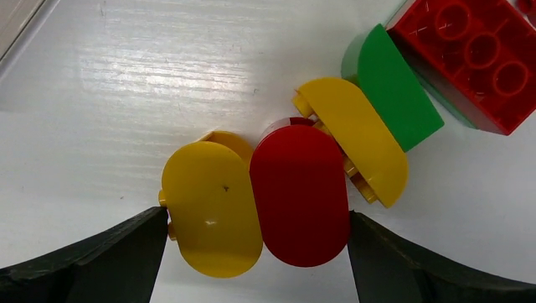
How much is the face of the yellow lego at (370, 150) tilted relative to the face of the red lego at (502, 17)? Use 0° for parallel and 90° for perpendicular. 10 deg
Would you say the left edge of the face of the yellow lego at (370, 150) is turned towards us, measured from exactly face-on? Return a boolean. true
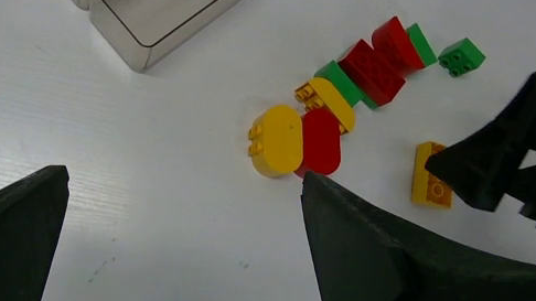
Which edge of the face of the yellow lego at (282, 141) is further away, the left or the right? the right edge
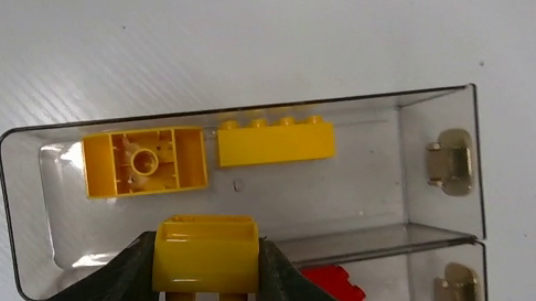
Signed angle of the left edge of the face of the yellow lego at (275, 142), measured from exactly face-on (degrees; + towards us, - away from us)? 15
